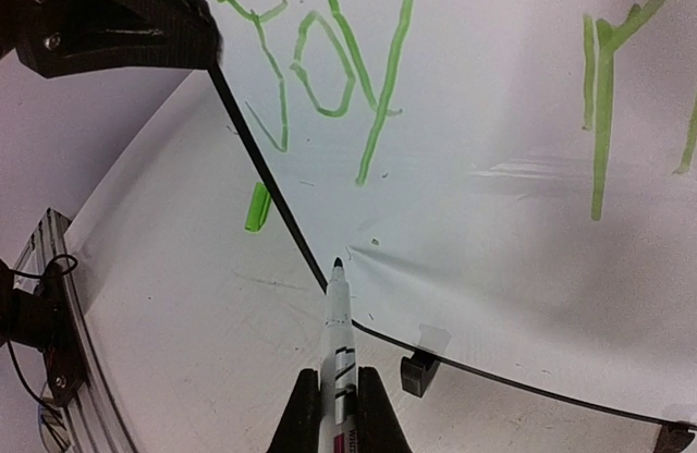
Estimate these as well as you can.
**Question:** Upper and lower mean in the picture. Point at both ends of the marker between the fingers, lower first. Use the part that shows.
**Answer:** column 339, row 452 and column 338, row 258

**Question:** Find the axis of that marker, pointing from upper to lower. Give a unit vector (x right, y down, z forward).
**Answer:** (0.03, 0.52, -0.85)

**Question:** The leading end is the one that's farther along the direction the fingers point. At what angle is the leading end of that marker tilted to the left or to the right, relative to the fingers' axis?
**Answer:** 0°

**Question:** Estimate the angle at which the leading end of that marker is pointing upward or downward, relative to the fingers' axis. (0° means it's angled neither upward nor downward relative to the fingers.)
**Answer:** 0°

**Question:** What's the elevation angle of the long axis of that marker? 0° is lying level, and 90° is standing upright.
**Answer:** 31°

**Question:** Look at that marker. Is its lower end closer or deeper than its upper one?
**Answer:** closer

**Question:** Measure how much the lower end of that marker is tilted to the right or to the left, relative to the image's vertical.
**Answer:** 0°

